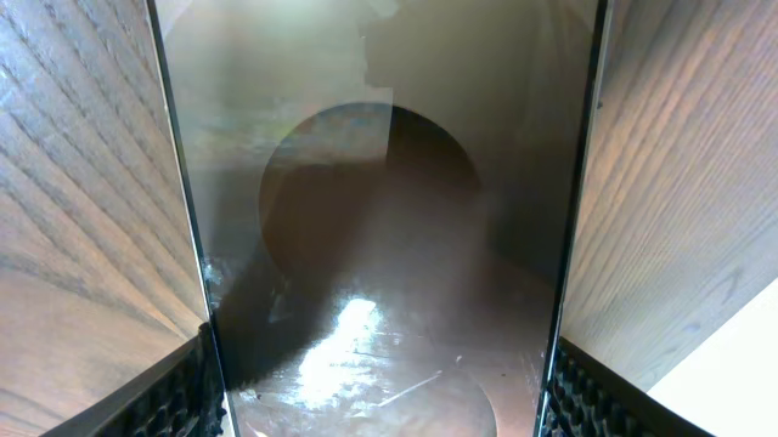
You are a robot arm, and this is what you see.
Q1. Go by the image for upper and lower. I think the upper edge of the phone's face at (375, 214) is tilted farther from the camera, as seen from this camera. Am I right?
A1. no

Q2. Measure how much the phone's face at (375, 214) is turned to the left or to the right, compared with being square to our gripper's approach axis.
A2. 3° to the left

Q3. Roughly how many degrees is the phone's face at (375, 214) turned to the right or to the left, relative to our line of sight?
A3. 5° to the left

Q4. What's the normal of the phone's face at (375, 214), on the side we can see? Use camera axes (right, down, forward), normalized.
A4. [-0.06, 0.32, -0.95]

